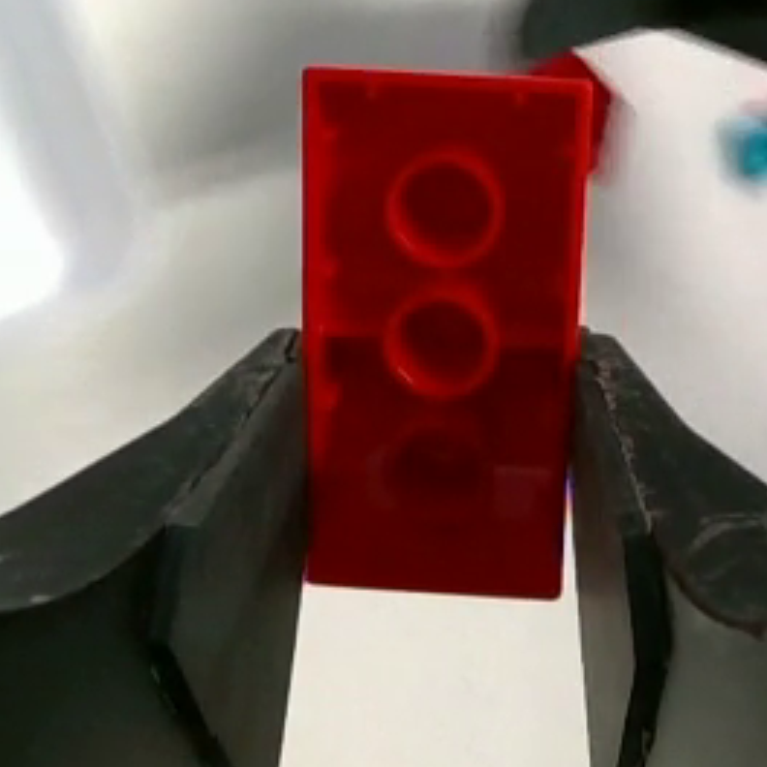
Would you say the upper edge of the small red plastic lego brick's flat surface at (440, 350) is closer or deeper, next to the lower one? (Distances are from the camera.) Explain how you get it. Normal (right, down, forward): x=-0.05, y=0.22, z=-0.97
Result: Closer.
